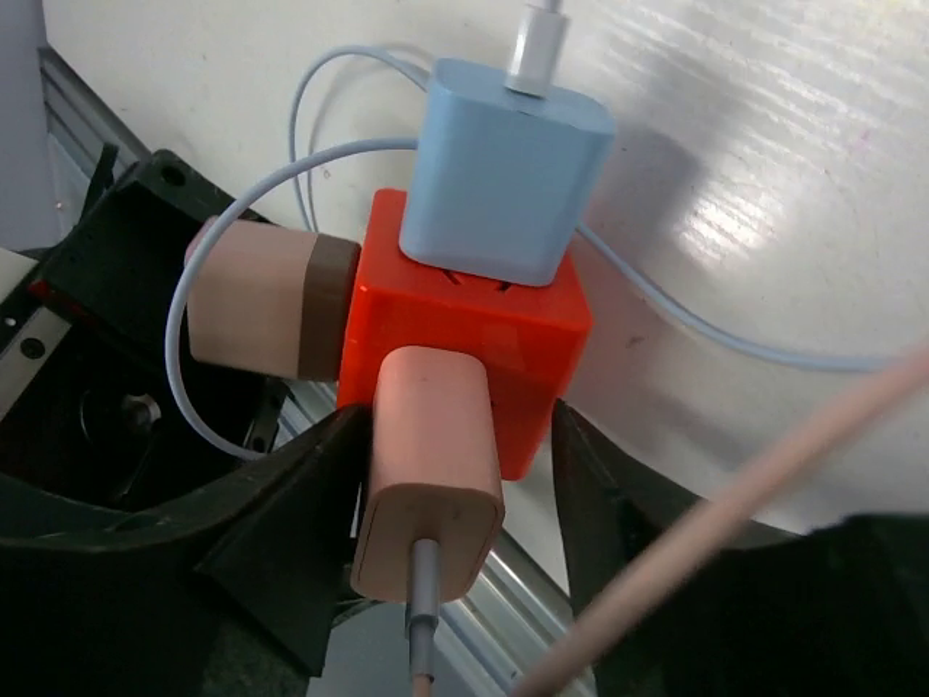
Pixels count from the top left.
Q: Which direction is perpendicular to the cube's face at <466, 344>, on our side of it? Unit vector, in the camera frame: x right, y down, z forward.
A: x=-0.02, y=0.53, z=-0.84
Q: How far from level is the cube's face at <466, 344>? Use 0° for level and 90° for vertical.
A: 43°
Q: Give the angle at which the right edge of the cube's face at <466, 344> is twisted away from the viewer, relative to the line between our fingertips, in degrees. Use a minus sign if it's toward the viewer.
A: 1
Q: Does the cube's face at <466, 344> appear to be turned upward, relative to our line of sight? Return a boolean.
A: False
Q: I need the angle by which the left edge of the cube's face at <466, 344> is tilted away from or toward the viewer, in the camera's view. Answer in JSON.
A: {"direction": "away", "degrees": 1}
